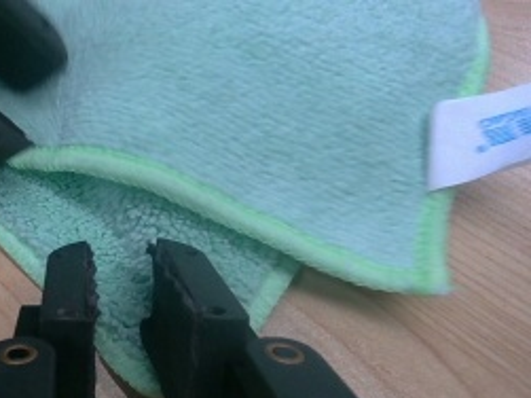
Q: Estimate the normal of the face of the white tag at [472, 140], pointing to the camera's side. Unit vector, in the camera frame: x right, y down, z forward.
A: (0.24, -0.27, -0.93)
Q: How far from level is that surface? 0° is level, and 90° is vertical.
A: 18 deg
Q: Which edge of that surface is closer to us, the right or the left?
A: the left edge
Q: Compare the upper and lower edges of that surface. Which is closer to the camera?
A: the lower edge
